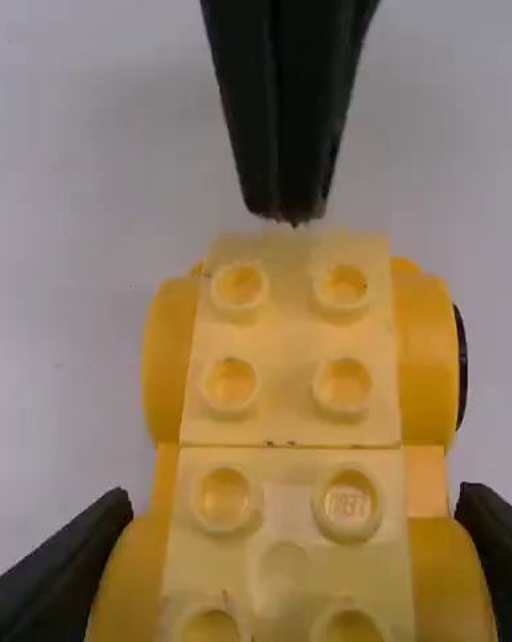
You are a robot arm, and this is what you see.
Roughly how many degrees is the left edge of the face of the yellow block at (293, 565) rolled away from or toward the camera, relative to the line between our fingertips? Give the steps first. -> Normal (right, down, forward): x=-0.10, y=-0.46, z=-0.88
Line between the fingertips: x=1.00, y=-0.01, z=-0.08
Result: 2° away
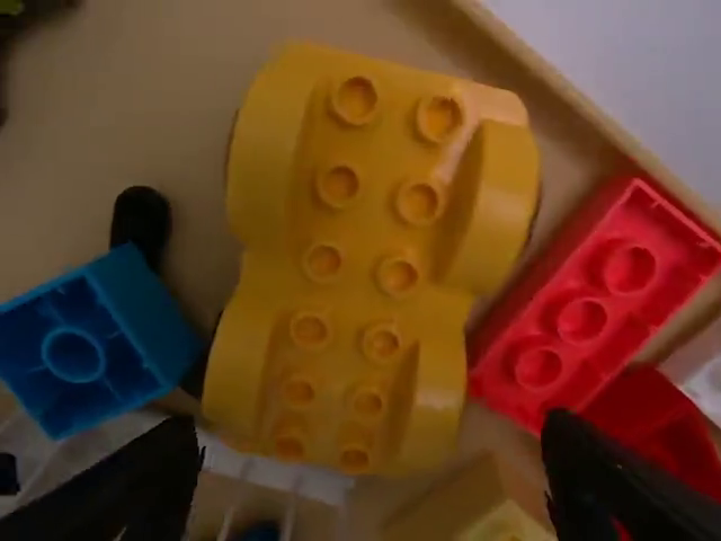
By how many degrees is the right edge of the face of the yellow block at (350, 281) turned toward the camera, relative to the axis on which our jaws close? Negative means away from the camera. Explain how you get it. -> Normal (right, down, forward): x=0.00, y=0.30, z=-0.95
Line between the fingertips: x=1.00, y=-0.01, z=-0.03
Result: -1
